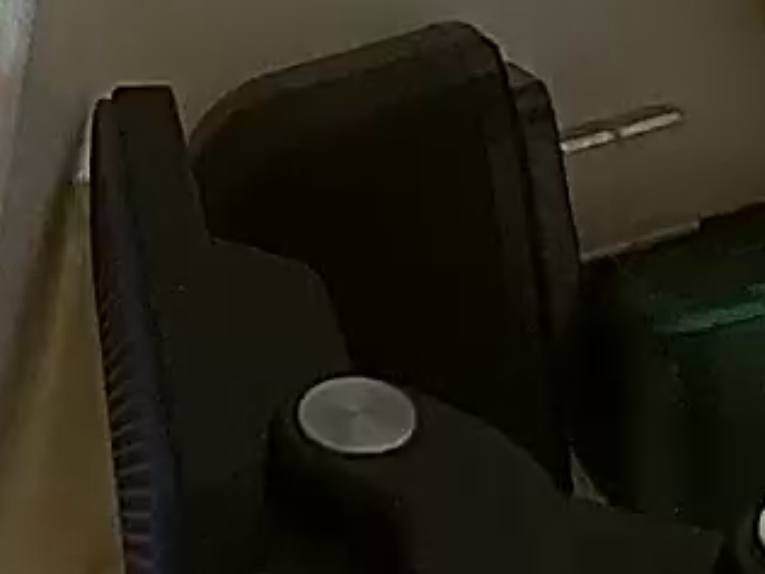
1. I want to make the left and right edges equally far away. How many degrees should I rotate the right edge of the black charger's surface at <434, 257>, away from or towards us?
Turn it 4° towards us.
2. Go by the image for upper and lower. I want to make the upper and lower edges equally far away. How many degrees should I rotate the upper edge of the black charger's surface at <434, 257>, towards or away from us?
Turn it 6° away from us.
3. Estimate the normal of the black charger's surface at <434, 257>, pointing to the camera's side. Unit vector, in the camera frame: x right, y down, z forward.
[0.04, 0.12, -0.99]
